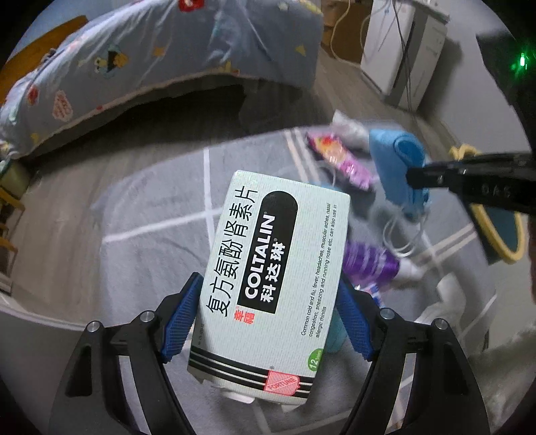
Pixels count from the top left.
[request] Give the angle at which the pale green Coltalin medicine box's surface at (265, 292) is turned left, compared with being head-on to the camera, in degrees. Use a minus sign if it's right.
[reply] 4
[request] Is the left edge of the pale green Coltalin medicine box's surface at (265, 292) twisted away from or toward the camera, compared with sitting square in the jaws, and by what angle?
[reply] 4 deg away
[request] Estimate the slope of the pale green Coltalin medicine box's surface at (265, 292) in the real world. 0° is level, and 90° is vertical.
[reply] 9 deg
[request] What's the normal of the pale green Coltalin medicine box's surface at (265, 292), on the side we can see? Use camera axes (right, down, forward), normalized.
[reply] x=-0.05, y=-0.34, z=-0.94
